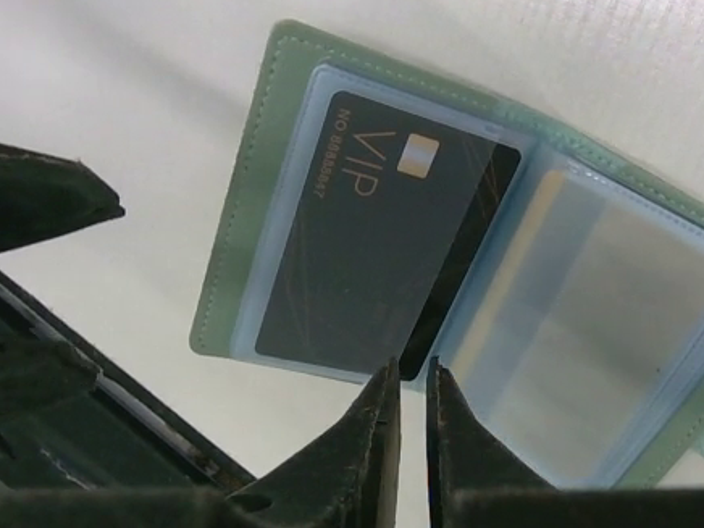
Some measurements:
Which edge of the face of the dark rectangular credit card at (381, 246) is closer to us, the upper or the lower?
Upper
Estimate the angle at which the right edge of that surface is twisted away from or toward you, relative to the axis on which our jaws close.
Away by 11 degrees
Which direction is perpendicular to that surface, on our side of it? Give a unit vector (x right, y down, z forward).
[0.08, 0.47, -0.88]
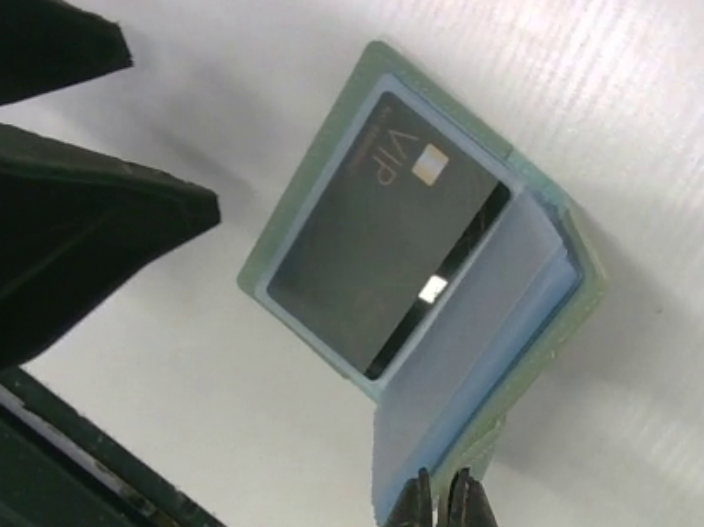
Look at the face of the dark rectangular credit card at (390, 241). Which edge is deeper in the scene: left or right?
Left
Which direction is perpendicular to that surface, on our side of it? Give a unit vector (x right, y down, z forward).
[-0.52, 0.07, -0.85]
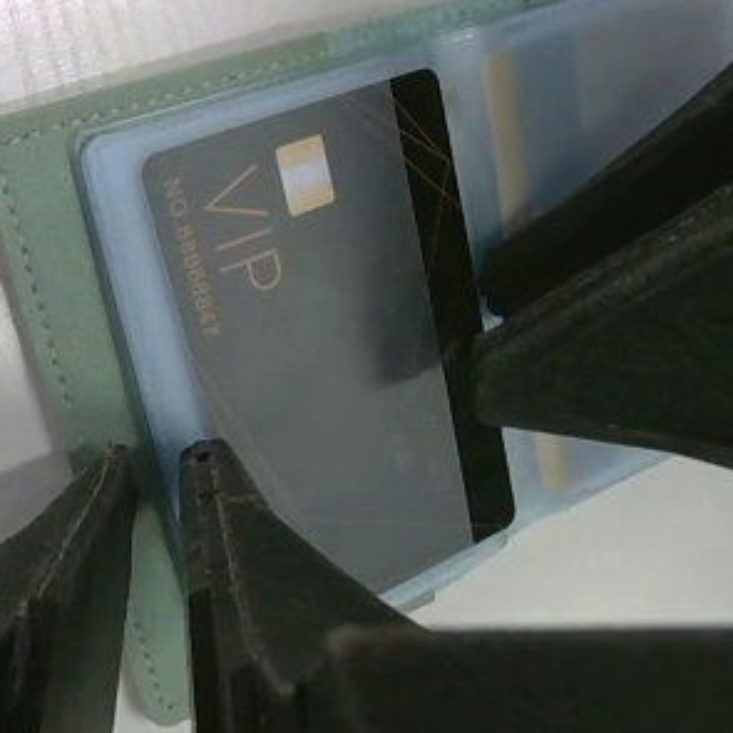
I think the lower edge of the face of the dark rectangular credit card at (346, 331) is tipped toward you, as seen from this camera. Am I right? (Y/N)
N
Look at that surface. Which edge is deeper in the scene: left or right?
Right
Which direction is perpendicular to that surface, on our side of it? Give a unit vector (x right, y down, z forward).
[0.57, 0.18, -0.80]
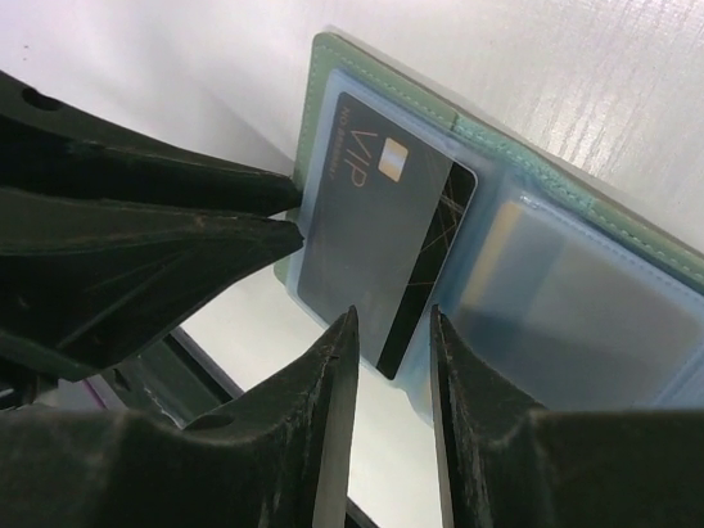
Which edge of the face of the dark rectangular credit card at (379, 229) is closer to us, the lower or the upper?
Upper
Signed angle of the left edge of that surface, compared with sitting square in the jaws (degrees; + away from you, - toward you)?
40
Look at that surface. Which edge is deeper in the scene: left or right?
Left
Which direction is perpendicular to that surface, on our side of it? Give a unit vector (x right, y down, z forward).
[-0.72, 0.30, -0.63]
